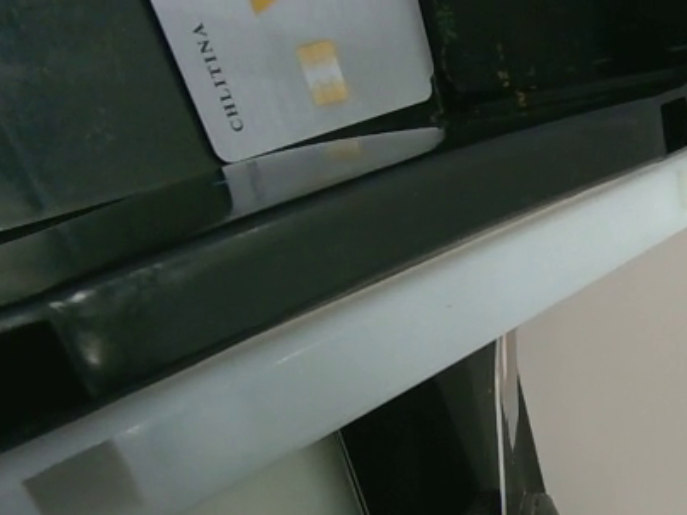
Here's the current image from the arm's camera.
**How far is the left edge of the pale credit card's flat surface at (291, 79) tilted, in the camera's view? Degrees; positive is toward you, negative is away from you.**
29

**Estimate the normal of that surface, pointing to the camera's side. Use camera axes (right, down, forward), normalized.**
[0.51, -0.04, -0.86]

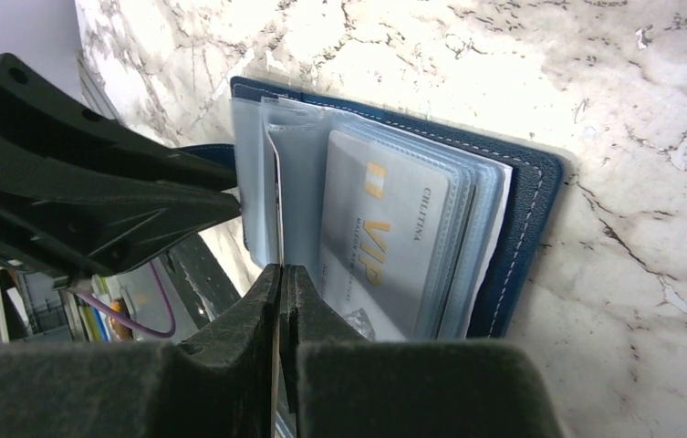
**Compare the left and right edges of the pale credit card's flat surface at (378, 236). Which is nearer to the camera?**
The right edge.

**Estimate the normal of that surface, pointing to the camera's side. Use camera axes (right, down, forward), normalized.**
[-0.78, 0.20, -0.59]

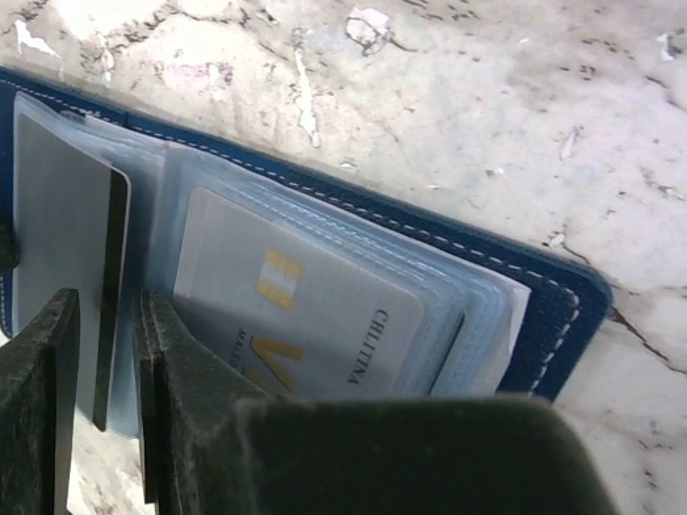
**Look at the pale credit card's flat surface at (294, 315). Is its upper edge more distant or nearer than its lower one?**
Nearer.

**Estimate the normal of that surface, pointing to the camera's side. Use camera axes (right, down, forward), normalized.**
[-0.40, 0.26, -0.88]

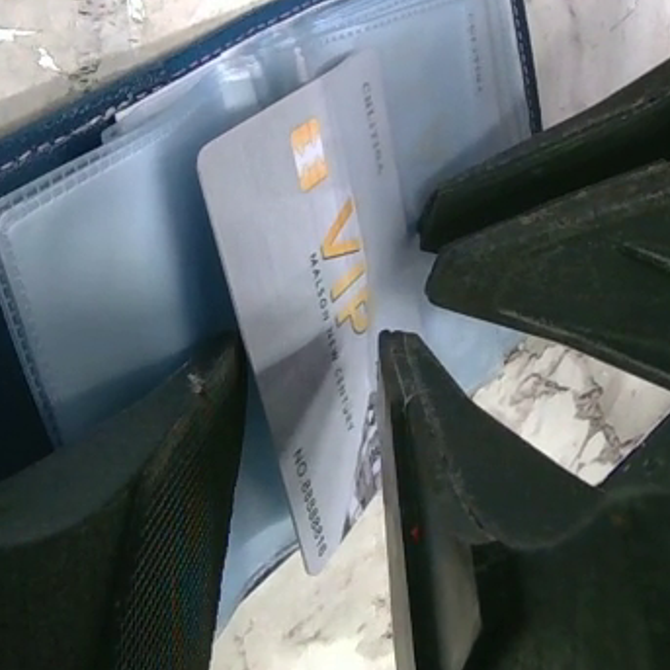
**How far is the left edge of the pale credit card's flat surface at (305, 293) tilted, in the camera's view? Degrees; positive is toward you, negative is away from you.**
50

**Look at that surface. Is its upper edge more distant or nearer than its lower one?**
Nearer.

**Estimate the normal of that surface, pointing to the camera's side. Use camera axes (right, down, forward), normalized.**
[0.78, 0.20, -0.60]

